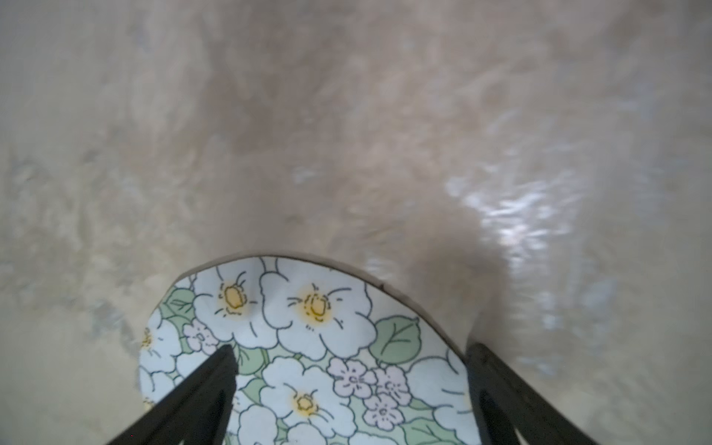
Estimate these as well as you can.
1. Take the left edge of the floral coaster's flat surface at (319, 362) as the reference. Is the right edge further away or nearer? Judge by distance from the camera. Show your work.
Normal (right, down, forward): (-0.18, 0.25, -0.95)
Result: nearer
